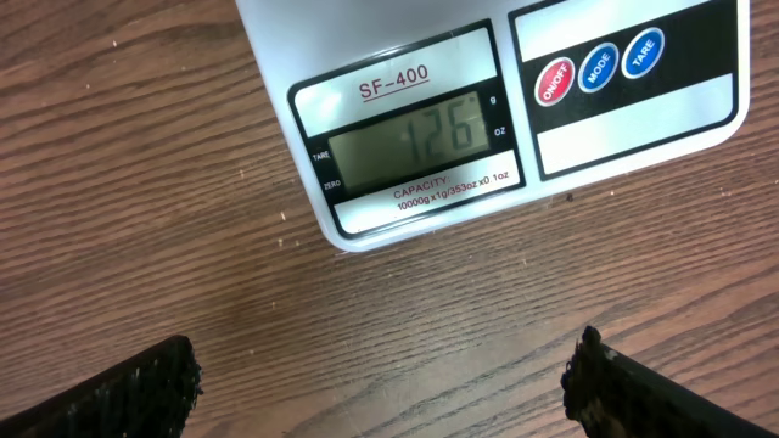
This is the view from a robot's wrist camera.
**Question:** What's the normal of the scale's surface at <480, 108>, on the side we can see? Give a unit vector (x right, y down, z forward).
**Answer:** (0.02, 0.32, -0.95)

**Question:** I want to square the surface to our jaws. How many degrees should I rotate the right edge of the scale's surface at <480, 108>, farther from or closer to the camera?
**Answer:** turn it closer to the camera by 1°

